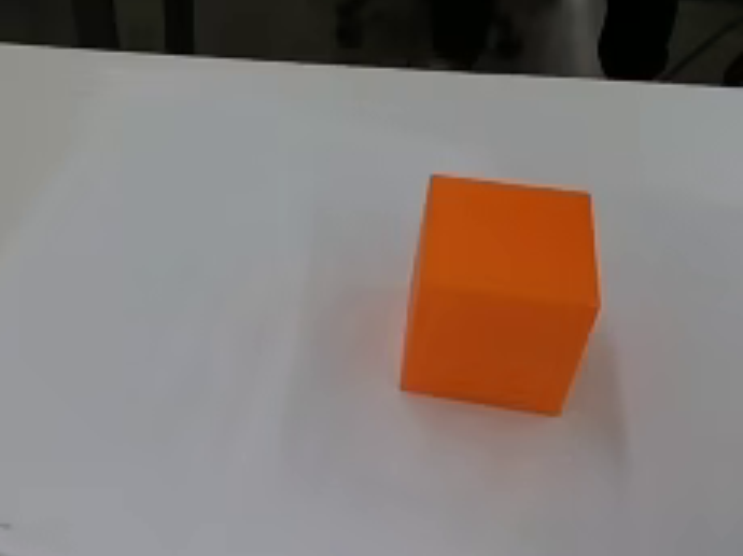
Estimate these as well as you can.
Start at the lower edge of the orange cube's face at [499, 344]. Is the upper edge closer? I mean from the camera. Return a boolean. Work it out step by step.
Normal (right, down, forward): x=-0.09, y=0.68, z=-0.73
Result: True
